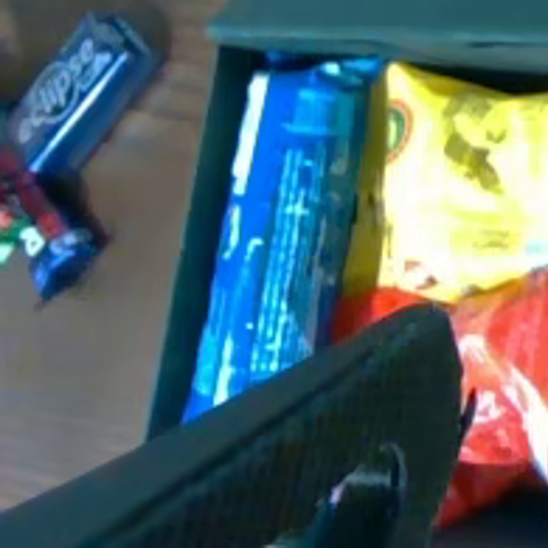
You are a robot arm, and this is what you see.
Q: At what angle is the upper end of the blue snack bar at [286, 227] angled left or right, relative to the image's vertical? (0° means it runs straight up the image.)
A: 11° right.
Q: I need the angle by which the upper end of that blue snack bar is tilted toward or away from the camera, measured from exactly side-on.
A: 1° toward.
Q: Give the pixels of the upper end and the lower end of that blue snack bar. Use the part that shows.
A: [318, 54] and [250, 416]
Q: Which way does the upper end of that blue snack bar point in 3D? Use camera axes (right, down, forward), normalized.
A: (0.10, -0.99, -0.05)
